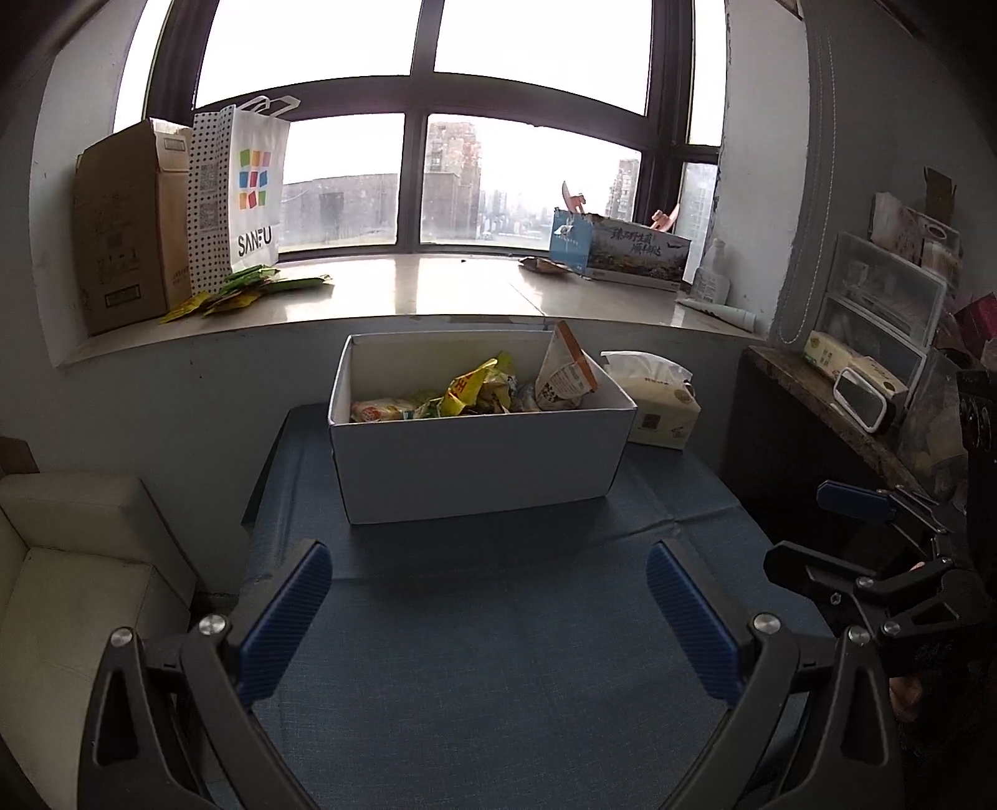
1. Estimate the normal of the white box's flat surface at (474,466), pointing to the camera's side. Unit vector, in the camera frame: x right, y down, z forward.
(0.26, 0.51, -0.82)
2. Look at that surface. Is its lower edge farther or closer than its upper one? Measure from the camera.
farther
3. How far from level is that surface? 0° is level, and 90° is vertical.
89 degrees
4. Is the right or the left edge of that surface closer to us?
the left edge
